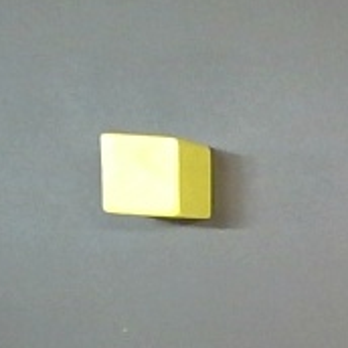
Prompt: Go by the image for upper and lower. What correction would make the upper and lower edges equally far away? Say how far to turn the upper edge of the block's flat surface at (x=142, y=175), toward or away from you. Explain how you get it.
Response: Normal (right, down, forward): [-0.39, -0.05, -0.92]
Result: Turn it toward me by 3 deg.

